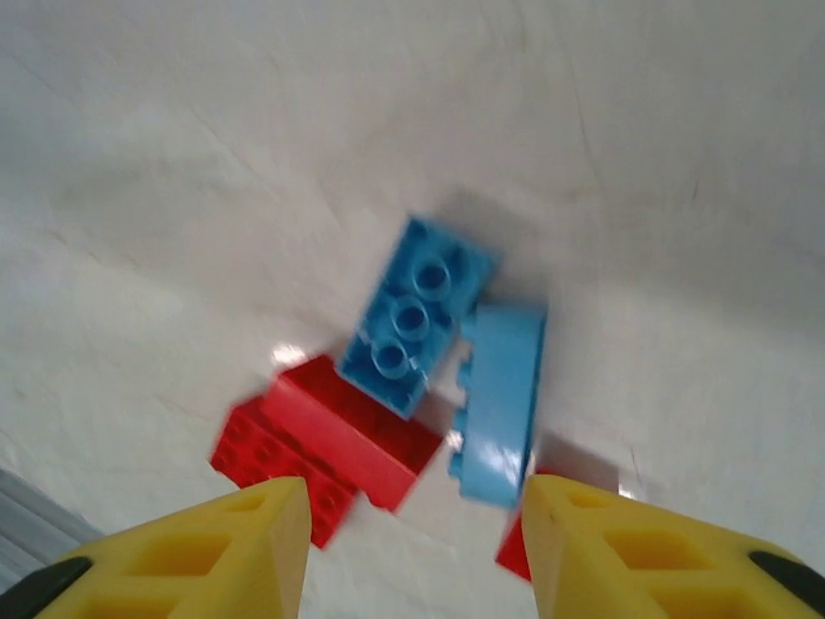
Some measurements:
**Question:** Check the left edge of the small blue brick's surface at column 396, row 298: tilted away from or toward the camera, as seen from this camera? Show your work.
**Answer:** Normal (right, down, forward): (-0.33, 0.14, -0.93)
Result: away

